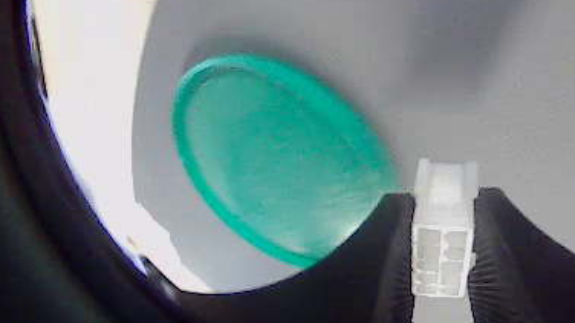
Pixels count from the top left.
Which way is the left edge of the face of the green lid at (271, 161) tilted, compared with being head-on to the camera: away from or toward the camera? Away
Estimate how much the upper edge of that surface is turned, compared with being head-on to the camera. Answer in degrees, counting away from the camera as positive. -28
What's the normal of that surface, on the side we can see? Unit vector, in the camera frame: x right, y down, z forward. x=-0.42, y=0.43, z=-0.80
